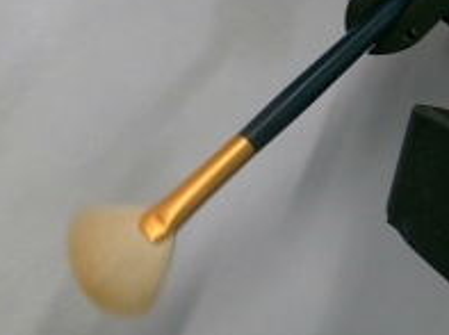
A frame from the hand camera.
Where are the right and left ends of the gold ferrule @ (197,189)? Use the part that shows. (249,142) and (146,236)
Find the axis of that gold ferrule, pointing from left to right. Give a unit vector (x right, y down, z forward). x=0.73, y=-0.68, z=0.03
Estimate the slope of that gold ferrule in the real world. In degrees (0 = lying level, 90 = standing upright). 24°
